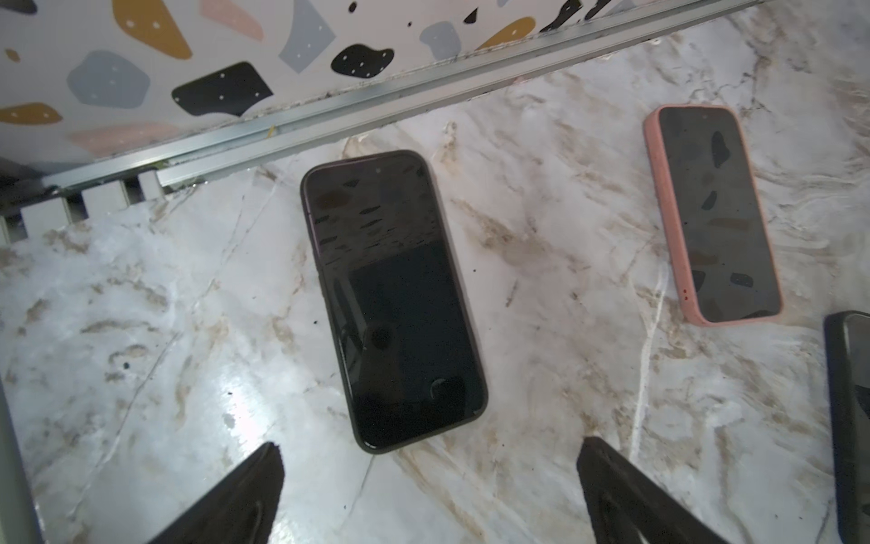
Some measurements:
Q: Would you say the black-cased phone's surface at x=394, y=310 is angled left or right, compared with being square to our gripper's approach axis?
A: Right.
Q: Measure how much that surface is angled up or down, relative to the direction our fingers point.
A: 36° up.
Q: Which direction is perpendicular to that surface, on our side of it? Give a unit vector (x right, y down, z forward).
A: x=0.18, y=-0.21, z=-0.96
